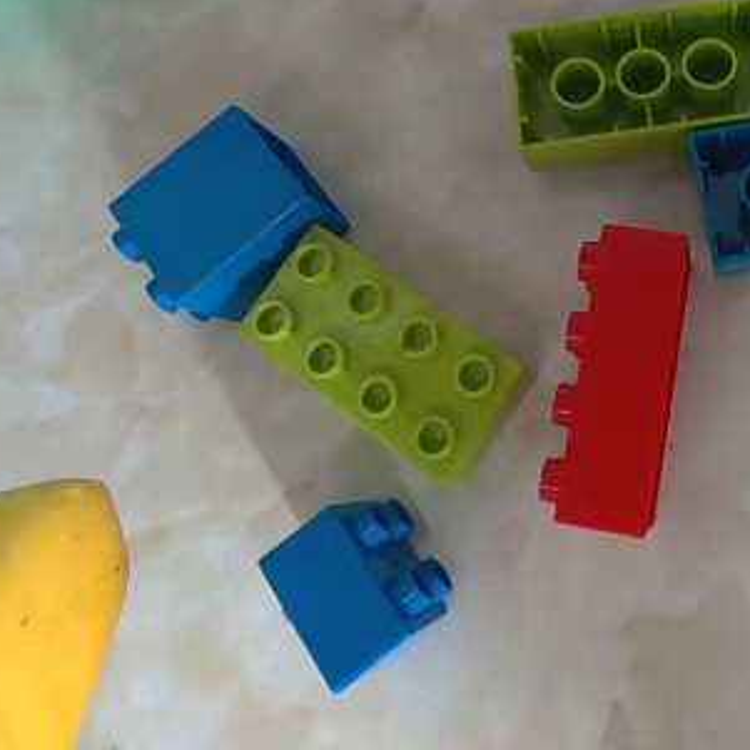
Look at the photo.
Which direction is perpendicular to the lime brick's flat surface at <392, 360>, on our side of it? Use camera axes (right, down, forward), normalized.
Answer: [-0.31, -0.11, -0.95]
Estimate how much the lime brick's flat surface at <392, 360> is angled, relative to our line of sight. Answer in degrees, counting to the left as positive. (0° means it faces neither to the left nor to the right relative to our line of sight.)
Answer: 17
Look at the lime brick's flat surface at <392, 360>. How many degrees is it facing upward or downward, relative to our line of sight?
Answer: Upward by 7°
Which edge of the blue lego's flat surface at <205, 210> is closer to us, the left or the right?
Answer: The right edge
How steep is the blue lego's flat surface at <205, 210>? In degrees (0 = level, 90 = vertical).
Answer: 1°
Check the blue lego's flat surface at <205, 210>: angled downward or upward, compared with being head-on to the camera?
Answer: Upward
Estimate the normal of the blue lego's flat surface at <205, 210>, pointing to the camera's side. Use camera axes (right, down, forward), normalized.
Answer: [-0.32, -0.11, -0.94]
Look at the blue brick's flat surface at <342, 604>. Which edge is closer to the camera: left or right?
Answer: The right edge
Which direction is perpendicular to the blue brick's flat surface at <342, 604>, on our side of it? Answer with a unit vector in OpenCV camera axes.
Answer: [-0.31, -0.11, -0.95]
